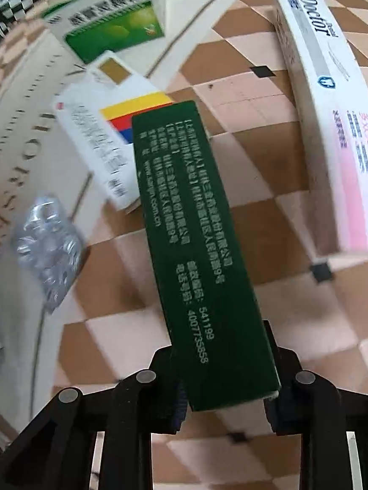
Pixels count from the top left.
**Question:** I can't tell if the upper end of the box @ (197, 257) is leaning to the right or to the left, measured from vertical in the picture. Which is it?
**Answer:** left

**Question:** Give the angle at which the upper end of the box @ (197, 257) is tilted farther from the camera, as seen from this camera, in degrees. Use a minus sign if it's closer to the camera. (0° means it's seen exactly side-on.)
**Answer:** 17

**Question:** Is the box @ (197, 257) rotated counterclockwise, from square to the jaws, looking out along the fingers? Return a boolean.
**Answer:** true

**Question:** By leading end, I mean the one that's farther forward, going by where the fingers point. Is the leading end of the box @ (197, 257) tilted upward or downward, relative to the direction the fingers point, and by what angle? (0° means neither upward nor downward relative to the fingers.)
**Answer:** 66 degrees up

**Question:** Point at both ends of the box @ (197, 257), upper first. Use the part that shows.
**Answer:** (164, 106) and (236, 406)

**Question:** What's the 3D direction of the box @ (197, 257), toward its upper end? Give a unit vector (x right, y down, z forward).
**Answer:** (-0.22, -0.94, 0.25)

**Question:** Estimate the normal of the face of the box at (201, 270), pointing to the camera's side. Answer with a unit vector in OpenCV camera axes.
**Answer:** (-0.12, -0.23, -0.97)

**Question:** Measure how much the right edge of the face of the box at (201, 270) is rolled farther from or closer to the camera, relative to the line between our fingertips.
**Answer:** 2 degrees farther

